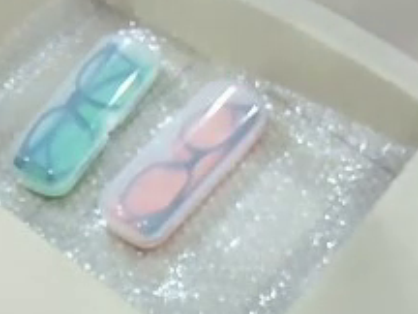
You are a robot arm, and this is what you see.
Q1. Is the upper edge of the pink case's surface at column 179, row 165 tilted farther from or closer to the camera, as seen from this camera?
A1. Farther

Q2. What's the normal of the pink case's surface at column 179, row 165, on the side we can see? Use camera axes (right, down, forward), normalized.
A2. x=0.03, y=-0.51, z=-0.86

